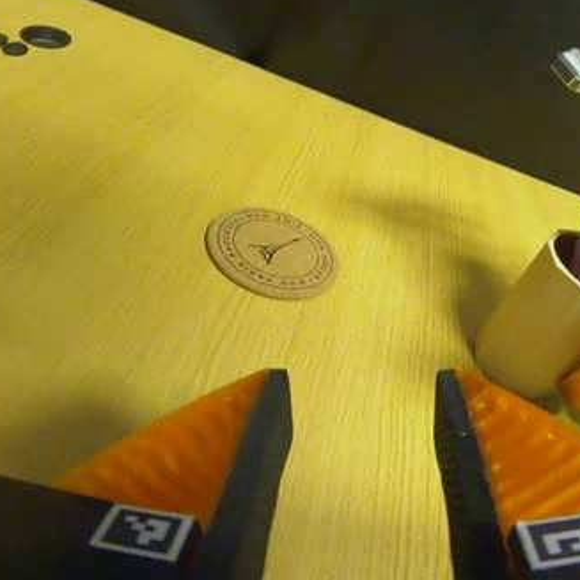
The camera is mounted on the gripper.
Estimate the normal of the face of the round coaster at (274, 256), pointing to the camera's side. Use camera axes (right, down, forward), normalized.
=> (0.33, -0.64, -0.70)
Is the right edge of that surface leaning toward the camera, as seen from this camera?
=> no
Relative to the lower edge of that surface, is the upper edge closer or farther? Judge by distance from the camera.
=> farther
